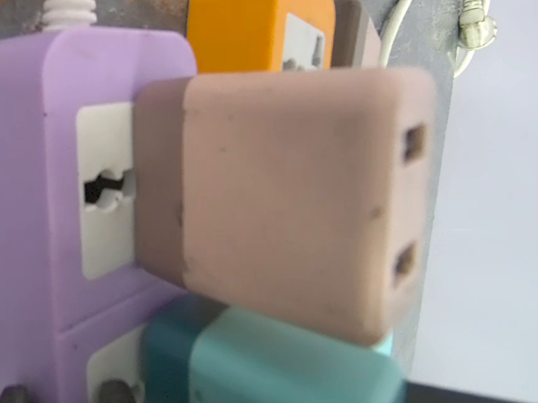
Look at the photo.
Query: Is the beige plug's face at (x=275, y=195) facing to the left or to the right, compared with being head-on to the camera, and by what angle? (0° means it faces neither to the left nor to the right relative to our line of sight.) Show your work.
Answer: Normal (right, down, forward): x=-0.34, y=0.17, z=-0.93
Result: Left by 19 degrees
